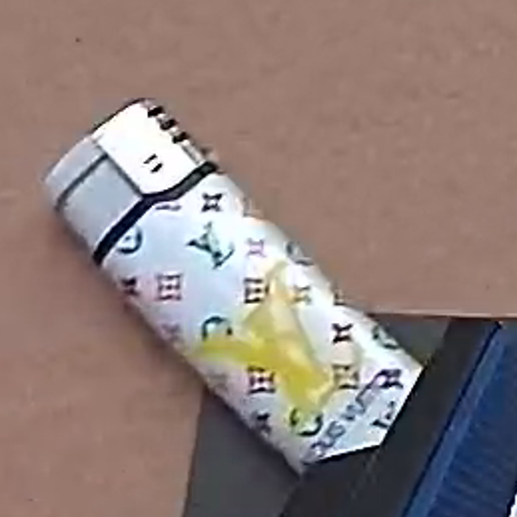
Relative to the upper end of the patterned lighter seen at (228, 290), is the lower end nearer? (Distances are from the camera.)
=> Yep
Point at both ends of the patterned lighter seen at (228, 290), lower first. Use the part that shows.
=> (377, 443) and (89, 130)
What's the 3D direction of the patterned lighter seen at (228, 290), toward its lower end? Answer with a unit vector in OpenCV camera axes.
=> (0.67, 0.70, -0.23)
